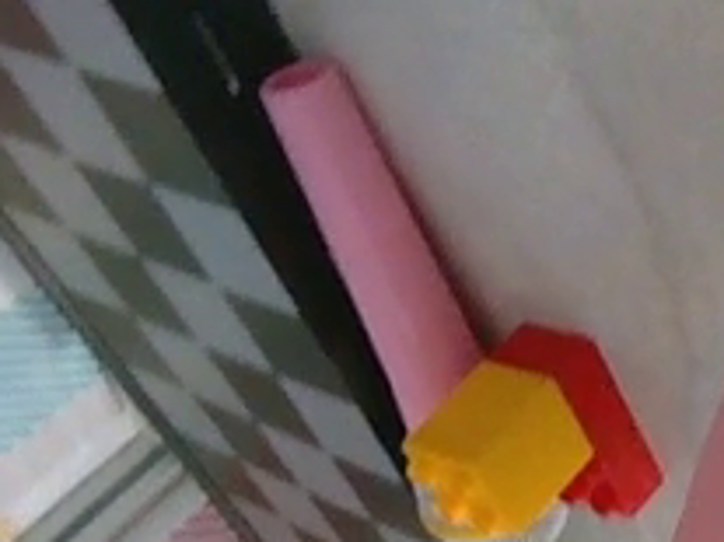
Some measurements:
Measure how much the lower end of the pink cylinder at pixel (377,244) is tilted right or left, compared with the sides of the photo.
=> right by 25 degrees
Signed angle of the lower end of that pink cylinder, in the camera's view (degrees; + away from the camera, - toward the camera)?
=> 23
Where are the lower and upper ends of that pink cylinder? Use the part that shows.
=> (454,410) and (295,64)
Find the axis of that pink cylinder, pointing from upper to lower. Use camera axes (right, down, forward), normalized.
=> x=0.36, y=0.84, z=0.39
